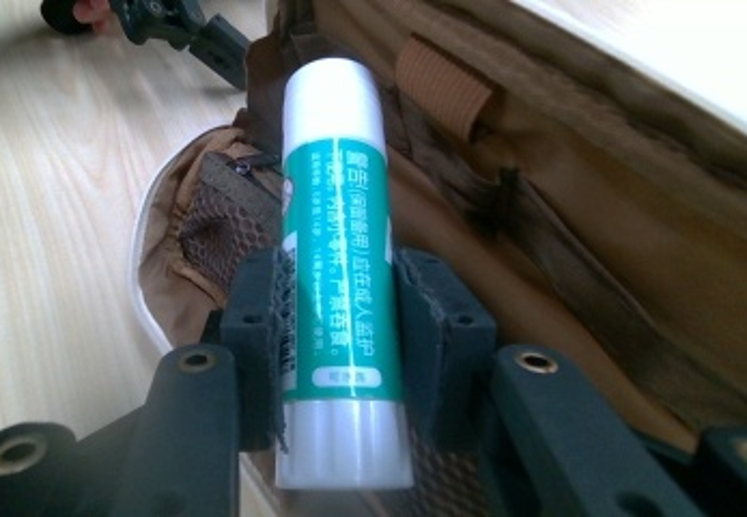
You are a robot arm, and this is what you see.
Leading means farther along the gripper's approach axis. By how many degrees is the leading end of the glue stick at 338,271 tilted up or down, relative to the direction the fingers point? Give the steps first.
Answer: Ends: upper 330,58; lower 346,488
Axis, lower to upper (right, down, forward): x=-0.06, y=-0.90, z=0.44
Fingers: x=-0.16, y=-0.30, z=0.94
Result: 47 degrees up.
